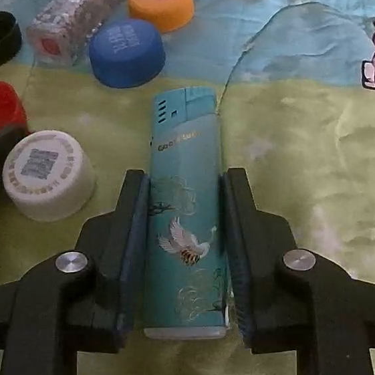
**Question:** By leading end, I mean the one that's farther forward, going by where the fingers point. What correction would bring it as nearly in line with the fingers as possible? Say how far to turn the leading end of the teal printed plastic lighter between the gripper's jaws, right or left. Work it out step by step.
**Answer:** Ends: upper (185, 86); lower (187, 339)
Axis, lower to upper (right, down, forward): x=-0.01, y=-0.89, z=0.45
Fingers: x=0.00, y=-0.51, z=0.86
Result: Turn it 1 degree right

